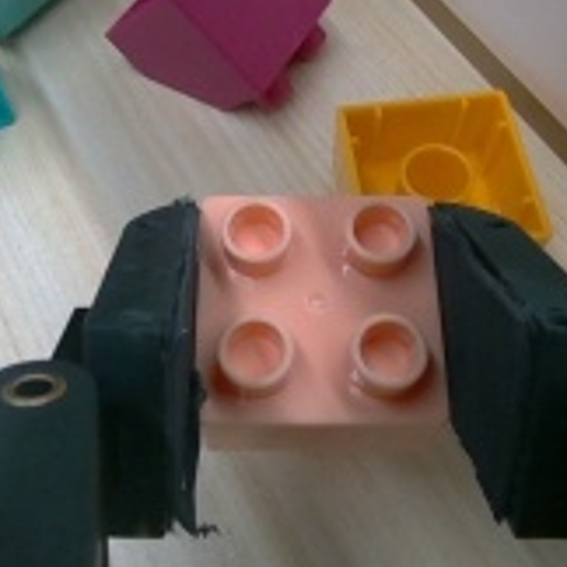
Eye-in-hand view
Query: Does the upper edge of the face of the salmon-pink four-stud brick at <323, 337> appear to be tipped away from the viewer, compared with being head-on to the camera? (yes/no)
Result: Yes
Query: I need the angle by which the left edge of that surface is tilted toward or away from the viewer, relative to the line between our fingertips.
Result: 0 degrees
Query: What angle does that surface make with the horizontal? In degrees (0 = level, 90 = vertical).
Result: 5 degrees
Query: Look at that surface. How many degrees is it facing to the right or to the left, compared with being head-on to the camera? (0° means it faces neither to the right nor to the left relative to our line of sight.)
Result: To the right by 6 degrees
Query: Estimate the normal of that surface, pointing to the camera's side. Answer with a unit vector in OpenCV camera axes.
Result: x=0.05, y=-0.35, z=-0.93
